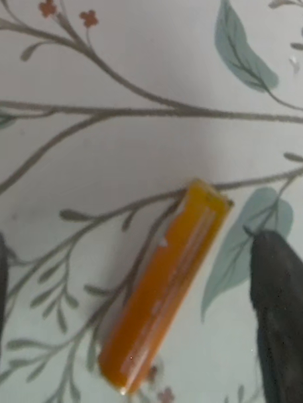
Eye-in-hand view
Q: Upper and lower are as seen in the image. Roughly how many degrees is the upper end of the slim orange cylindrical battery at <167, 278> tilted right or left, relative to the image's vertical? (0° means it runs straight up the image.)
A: 28° right
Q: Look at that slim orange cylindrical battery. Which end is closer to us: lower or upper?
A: upper
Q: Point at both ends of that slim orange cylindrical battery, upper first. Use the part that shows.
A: <214, 188> and <111, 384>
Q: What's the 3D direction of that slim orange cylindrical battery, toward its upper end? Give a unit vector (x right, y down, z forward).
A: (0.53, -0.84, -0.12)
